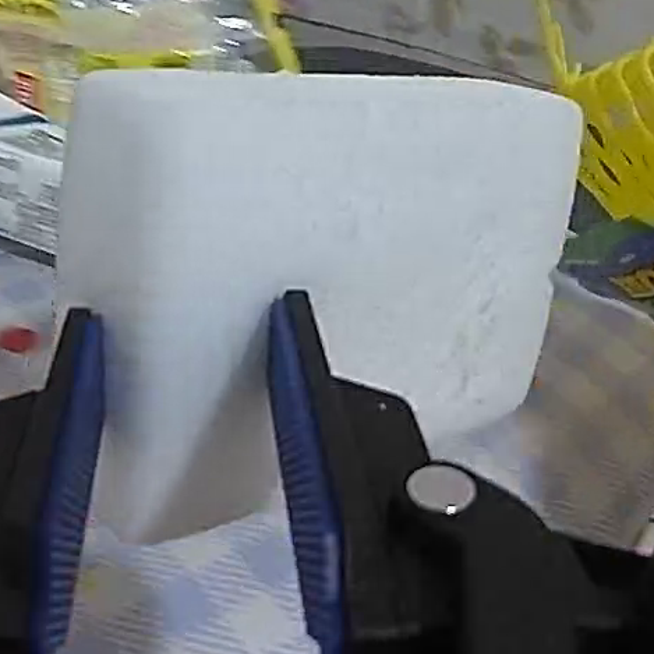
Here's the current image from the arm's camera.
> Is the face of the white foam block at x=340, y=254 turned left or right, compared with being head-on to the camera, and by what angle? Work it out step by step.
Normal (right, down, forward): [0.63, 0.33, -0.70]
Result: Right by 42°
